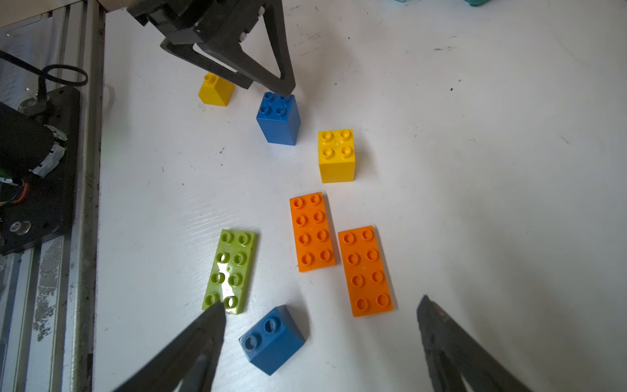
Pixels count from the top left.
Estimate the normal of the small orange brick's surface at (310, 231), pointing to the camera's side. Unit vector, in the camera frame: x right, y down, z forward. x=-0.12, y=-0.33, z=-0.94
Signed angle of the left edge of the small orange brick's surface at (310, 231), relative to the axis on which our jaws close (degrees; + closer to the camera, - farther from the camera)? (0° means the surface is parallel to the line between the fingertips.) -6
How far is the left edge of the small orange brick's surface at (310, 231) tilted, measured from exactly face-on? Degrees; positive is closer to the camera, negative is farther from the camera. -8
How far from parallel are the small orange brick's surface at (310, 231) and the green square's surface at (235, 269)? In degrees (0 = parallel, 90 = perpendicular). 3°
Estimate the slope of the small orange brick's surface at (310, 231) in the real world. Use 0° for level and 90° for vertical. 3°
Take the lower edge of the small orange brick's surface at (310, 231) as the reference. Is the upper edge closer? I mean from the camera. no
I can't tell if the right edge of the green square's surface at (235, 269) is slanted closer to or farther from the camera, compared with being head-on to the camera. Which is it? closer
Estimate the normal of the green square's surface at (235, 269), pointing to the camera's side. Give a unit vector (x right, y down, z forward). x=-0.07, y=-0.33, z=-0.94
